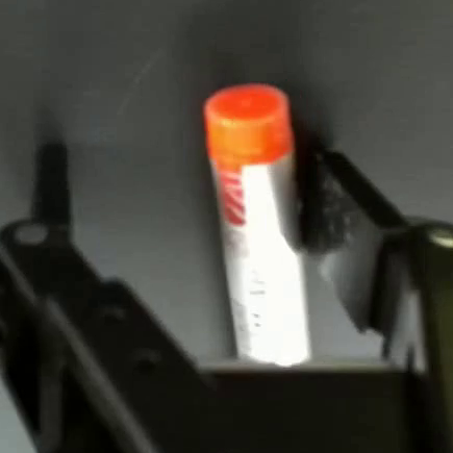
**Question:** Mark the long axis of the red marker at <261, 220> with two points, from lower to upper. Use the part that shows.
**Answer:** <276, 365> and <247, 84>

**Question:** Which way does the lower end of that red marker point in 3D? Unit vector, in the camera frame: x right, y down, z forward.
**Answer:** [0.09, 0.82, 0.56]

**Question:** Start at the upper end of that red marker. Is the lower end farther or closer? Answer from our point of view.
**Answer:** farther

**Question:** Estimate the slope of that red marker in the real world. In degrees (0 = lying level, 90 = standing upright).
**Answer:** 4°

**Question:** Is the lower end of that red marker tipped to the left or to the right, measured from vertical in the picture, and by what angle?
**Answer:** to the right by 6°

